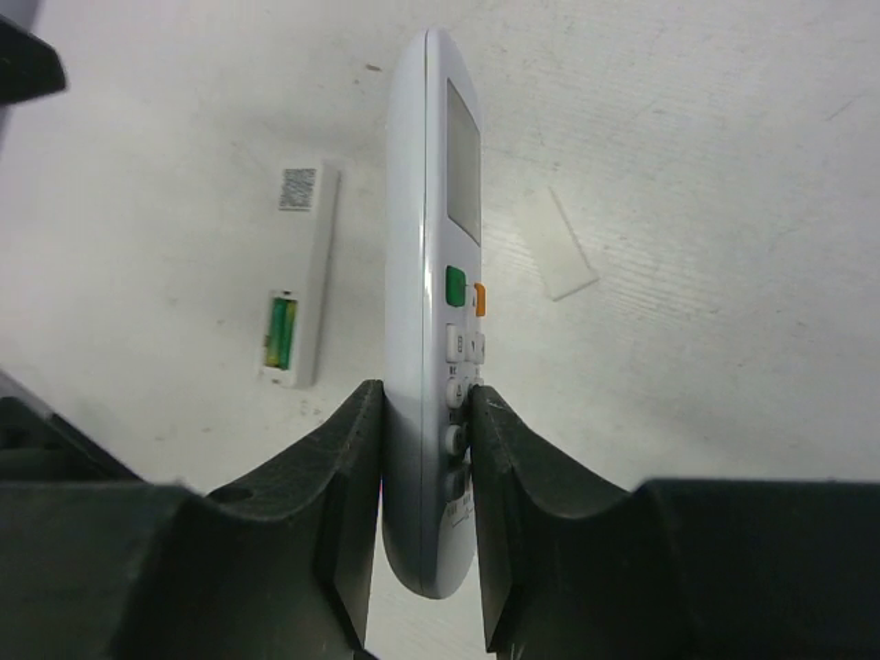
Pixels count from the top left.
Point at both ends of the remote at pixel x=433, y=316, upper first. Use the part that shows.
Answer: x=440, y=29 and x=425, y=597
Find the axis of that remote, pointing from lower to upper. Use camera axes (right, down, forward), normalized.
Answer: [0.02, -0.99, 0.10]
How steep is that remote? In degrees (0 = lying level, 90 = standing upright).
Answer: 2°.
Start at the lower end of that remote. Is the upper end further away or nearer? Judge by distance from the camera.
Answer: Further away.
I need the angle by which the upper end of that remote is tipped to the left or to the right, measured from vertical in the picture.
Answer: Right by 1°.
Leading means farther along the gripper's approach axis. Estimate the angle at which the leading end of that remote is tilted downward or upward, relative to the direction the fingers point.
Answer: Up by 34°.
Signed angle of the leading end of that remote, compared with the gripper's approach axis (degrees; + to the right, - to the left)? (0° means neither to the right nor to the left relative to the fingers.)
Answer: 1
